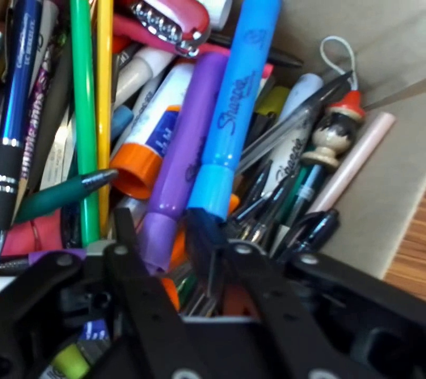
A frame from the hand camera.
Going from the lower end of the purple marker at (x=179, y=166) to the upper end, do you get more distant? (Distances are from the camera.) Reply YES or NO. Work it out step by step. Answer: Ends: upper (x=216, y=53); lower (x=145, y=271)
Axis, lower to upper (right, down, forward): x=0.24, y=-0.89, z=0.40
Result: YES
